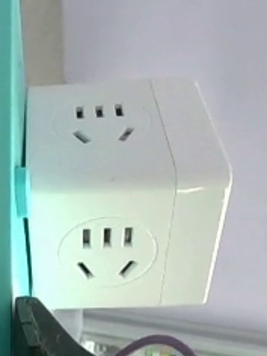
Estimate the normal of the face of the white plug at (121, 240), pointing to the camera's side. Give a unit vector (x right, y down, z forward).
(0.11, 0.60, -0.79)
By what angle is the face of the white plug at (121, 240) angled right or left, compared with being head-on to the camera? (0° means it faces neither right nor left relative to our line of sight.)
7° right
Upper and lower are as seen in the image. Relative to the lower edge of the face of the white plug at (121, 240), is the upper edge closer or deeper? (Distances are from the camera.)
closer
